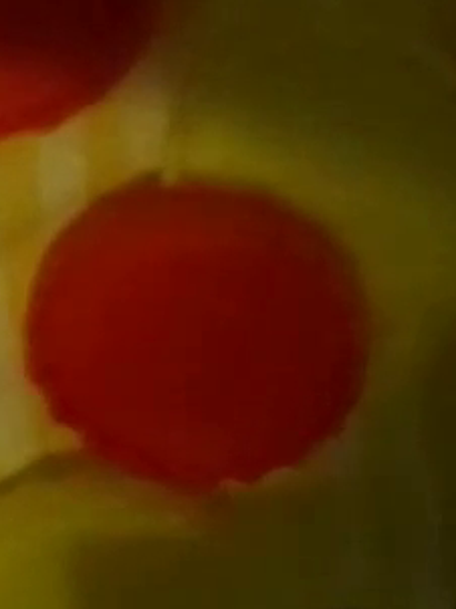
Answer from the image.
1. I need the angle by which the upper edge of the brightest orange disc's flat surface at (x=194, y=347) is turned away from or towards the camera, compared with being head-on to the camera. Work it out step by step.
Normal (right, down, forward): (-0.06, 0.32, -0.94)
Result: 21° towards the camera.
